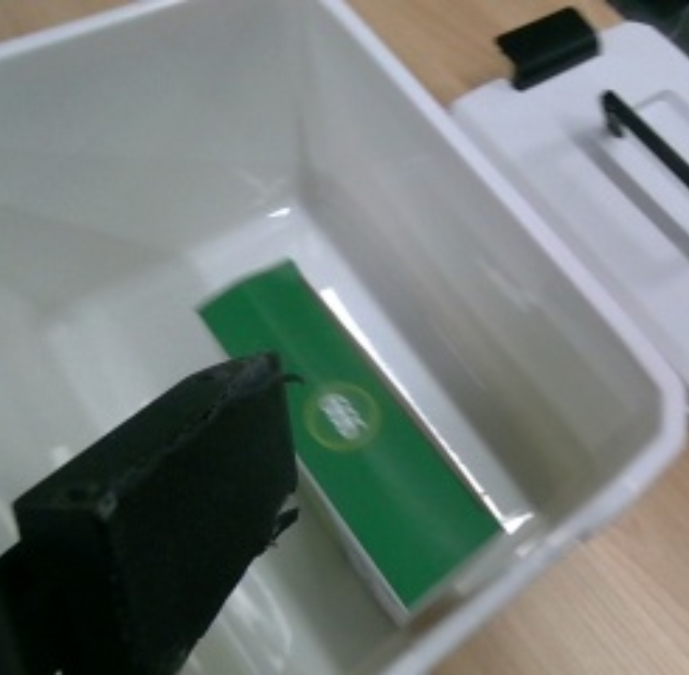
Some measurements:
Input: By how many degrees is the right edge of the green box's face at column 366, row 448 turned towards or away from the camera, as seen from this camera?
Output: 7° towards
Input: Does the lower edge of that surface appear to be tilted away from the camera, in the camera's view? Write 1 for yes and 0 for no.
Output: 0
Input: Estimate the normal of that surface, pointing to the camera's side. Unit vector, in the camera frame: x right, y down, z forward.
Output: (-0.14, -0.41, -0.90)
